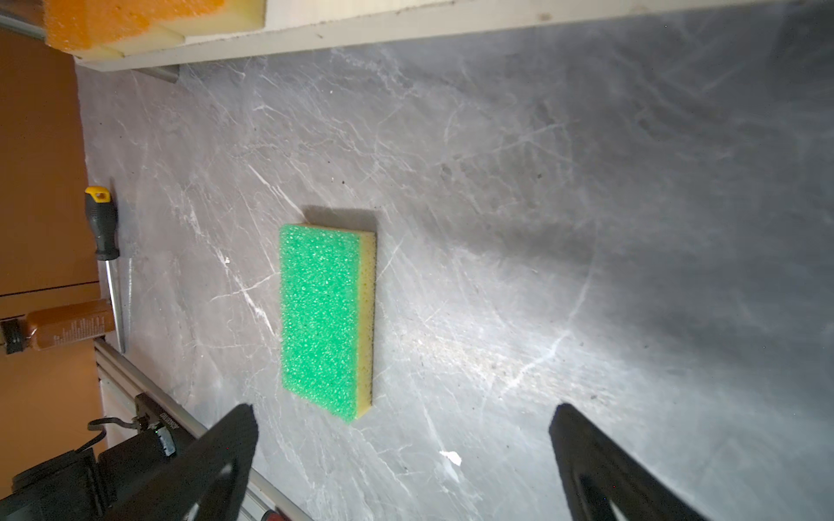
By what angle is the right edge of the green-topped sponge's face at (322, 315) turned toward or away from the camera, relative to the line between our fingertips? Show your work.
Normal (right, down, forward): x=-0.47, y=0.13, z=-0.87
Line between the fingertips: x=1.00, y=0.00, z=0.04
Result: Toward by 31°.
